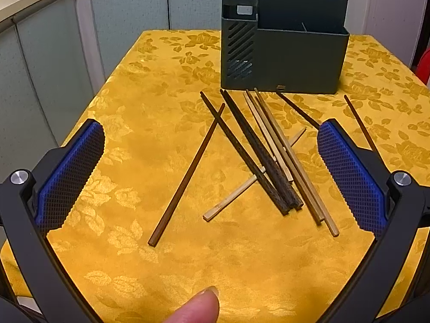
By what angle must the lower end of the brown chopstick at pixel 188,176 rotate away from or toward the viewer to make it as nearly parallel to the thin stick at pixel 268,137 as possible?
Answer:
turn it 6° toward the viewer
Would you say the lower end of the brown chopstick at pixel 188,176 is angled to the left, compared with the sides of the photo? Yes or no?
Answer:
yes
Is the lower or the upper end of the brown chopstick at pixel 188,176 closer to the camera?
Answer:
lower
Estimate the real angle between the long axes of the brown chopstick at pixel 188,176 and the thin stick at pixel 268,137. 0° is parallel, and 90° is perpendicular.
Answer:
27°
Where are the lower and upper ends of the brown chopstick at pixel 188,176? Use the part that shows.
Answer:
150,245 and 223,104
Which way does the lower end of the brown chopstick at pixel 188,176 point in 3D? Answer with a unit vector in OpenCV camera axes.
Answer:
x=-0.30, y=0.71, z=-0.64
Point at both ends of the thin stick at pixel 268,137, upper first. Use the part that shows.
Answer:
243,92 and 291,182
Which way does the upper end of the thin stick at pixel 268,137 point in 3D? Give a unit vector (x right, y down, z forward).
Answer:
x=-0.17, y=-0.70, z=0.69
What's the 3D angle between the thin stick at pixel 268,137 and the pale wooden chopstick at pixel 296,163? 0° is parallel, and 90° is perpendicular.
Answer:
3°
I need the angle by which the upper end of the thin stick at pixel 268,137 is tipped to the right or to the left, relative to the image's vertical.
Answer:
28° left
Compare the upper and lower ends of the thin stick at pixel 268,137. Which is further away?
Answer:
upper
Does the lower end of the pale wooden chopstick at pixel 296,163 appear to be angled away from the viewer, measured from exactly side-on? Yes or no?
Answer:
no
